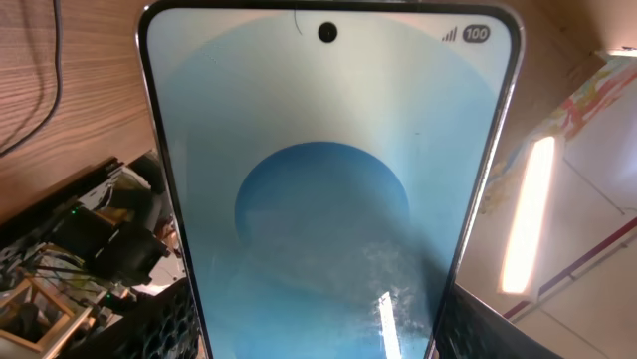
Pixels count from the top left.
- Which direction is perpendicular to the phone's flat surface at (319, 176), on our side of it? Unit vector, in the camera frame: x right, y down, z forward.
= (-0.01, 0.41, -0.91)
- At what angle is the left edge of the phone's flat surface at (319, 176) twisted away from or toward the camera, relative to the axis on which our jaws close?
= 0°
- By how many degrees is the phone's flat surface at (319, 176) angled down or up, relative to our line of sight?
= 23° down
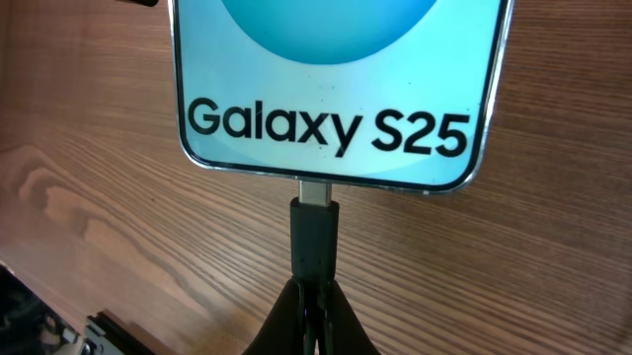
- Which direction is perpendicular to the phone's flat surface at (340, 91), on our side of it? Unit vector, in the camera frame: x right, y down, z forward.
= (-0.20, 0.25, -0.95)
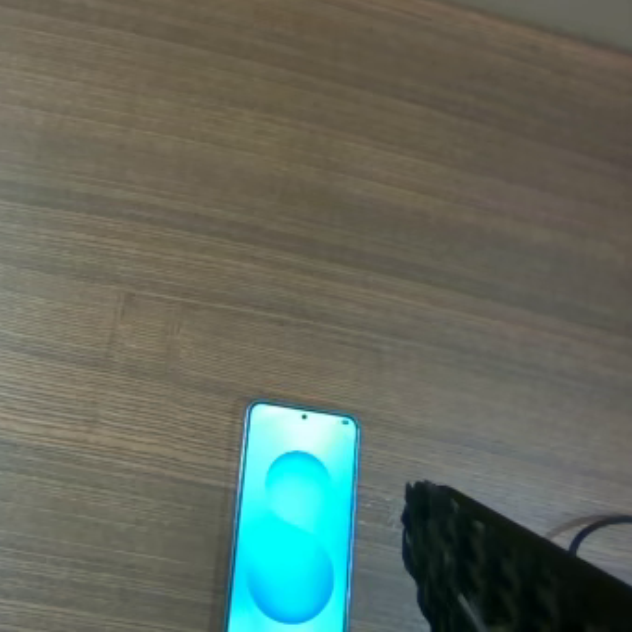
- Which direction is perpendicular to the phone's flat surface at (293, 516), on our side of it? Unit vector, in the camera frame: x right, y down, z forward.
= (0.36, -0.19, -0.91)
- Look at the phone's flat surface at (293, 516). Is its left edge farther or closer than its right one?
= Closer
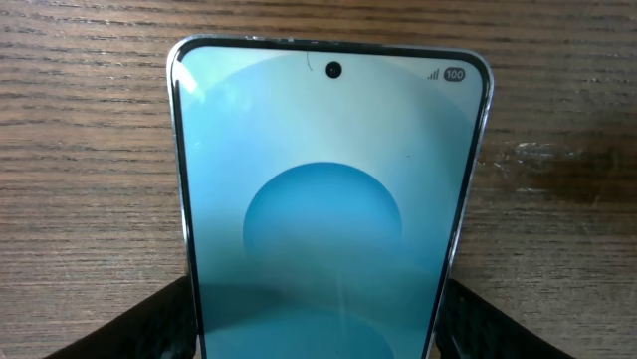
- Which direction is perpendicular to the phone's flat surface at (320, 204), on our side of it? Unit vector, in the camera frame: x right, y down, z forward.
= (0.04, 0.32, -0.95)
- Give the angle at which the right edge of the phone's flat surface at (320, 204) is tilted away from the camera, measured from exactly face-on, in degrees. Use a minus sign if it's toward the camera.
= 3
